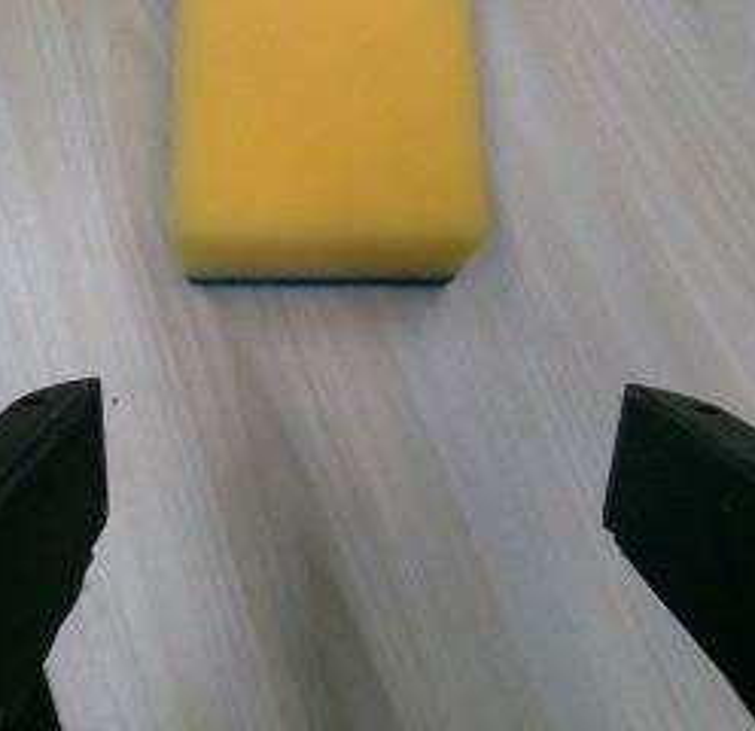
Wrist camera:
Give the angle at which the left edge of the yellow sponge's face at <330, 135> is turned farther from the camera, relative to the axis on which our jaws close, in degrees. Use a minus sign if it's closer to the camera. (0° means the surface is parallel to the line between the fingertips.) -1
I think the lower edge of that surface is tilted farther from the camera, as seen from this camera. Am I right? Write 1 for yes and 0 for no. 0
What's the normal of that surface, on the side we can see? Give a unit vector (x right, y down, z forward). (0.15, -0.18, -0.97)
